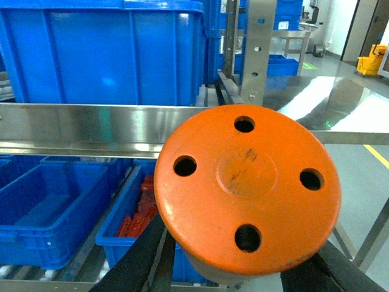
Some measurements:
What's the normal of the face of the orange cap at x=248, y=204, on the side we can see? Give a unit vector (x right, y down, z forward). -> x=-0.06, y=-0.18, z=-0.98
